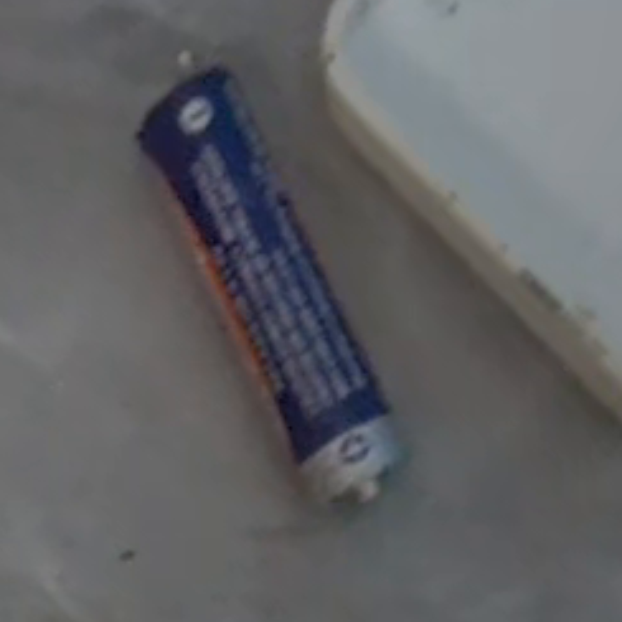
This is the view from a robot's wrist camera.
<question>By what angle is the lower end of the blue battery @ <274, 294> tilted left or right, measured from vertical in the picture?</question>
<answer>26° right</answer>
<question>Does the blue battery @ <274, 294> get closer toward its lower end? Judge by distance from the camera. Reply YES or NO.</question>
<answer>YES</answer>
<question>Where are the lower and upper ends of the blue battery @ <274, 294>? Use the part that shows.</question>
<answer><373, 496> and <172, 88></answer>
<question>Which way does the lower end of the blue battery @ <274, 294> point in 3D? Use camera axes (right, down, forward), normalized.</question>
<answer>[0.48, 0.85, -0.23]</answer>
